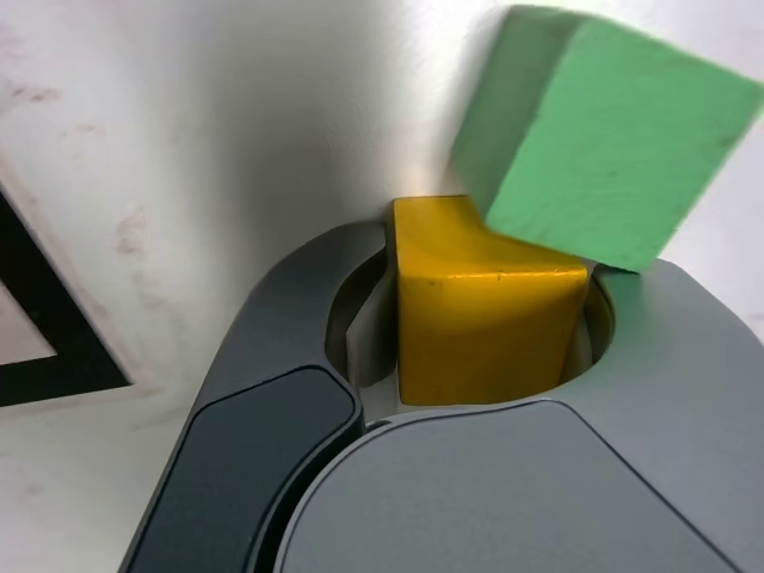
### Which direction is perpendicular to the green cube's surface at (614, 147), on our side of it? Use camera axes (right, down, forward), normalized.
x=-0.01, y=0.43, z=-0.90

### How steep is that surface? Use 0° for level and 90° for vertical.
9°.

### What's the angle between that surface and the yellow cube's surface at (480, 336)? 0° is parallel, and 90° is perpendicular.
6°.

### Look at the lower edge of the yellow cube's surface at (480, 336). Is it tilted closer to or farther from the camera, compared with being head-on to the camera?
Farther from the camera.

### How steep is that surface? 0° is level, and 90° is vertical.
5°.

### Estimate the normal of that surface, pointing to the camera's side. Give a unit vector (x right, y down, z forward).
x=-0.03, y=0.53, z=-0.85

